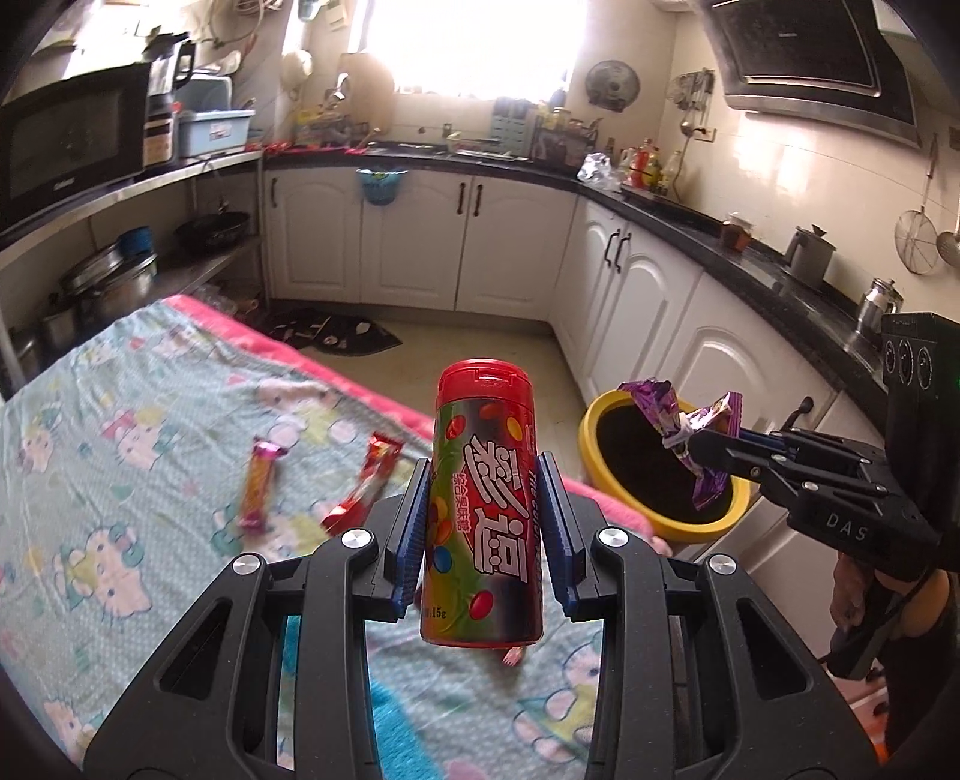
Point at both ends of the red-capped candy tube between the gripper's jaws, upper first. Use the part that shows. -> (x=483, y=359) and (x=482, y=650)
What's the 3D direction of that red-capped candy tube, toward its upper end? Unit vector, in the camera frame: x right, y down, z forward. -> x=0.01, y=-0.84, z=0.55
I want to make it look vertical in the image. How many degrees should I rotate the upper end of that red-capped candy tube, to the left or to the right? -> 0°
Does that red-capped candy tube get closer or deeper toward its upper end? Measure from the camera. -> deeper
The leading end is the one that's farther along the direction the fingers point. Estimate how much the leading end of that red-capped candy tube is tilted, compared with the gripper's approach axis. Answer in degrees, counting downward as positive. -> -40
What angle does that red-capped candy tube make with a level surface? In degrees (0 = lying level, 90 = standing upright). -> 18°
